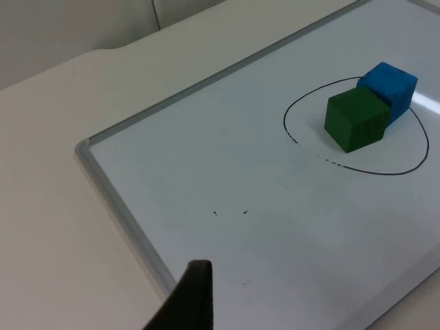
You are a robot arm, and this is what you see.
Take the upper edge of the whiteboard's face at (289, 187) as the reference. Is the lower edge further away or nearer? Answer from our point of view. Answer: Nearer.
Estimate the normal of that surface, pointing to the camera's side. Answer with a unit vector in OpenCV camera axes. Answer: x=-0.12, y=-0.66, z=-0.74
